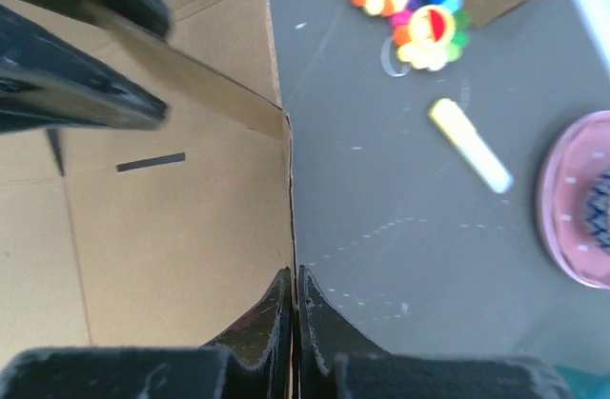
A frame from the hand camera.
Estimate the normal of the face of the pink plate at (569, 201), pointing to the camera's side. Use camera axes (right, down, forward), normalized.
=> (0.36, -0.01, -0.93)
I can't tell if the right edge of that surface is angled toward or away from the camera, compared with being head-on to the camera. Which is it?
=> away
